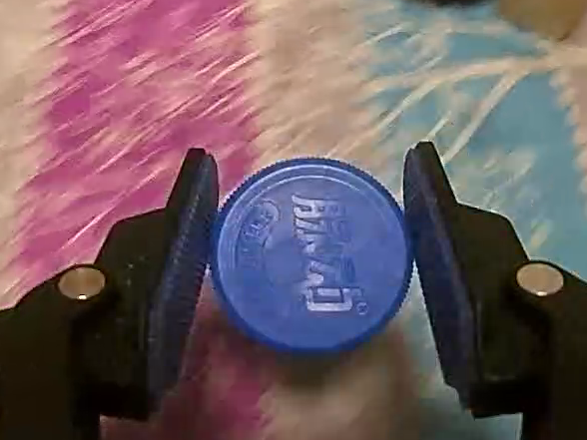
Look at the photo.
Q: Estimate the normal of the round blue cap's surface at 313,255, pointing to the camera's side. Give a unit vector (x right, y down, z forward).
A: x=-0.05, y=-0.11, z=-0.99
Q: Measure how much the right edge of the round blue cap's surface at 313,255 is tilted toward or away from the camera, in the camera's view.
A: 1 degree toward the camera
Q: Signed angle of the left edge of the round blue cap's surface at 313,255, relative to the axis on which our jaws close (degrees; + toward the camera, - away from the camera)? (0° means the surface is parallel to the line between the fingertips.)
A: -2
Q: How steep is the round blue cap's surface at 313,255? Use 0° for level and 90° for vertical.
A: 14 degrees
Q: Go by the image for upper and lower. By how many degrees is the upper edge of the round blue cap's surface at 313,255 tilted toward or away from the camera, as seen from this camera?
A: 3 degrees away from the camera
